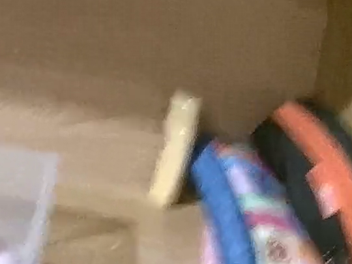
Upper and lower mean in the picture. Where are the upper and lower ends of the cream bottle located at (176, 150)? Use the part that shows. (188, 93) and (161, 208)
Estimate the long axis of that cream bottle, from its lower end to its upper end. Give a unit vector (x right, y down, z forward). [0.24, -0.91, -0.35]
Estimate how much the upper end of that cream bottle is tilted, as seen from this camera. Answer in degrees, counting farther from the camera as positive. -24
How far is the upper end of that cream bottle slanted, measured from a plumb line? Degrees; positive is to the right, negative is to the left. -1
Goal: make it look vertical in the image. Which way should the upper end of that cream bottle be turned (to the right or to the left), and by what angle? turn it 13° to the left
